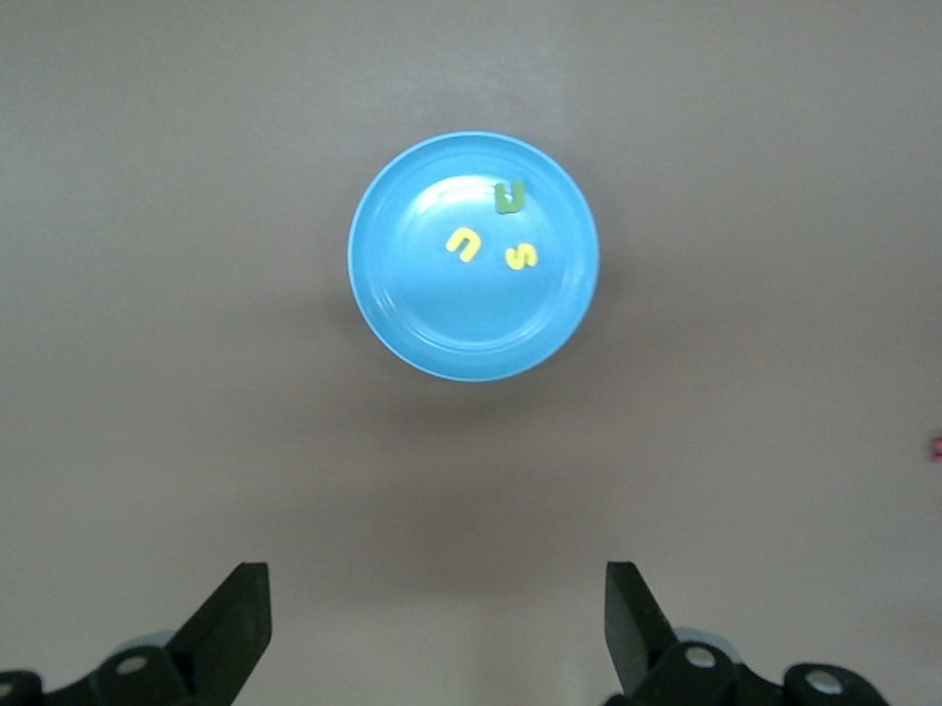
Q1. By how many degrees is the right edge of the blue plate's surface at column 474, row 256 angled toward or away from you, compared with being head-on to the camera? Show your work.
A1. Normal (right, down, forward): x=0.01, y=0.27, z=-0.96
Result: 1 deg away from me

